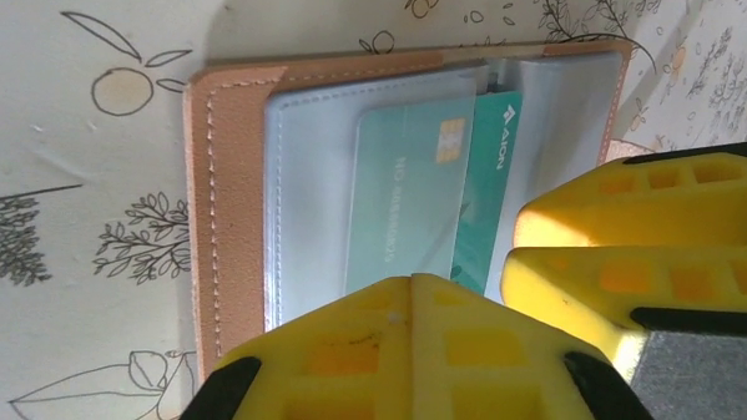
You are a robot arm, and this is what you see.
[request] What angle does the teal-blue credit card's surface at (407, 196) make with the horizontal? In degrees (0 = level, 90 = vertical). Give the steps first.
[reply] Normal (right, down, forward): [0.59, 0.40, -0.70]
Up: [0.62, 0.43, -0.66]
Result: 3 deg
